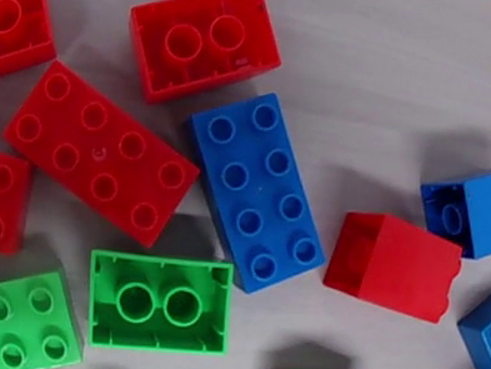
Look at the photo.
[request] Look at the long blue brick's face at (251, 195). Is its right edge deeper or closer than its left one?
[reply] deeper
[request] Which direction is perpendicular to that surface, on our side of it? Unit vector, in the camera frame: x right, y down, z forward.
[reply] x=0.28, y=-0.06, z=-0.96
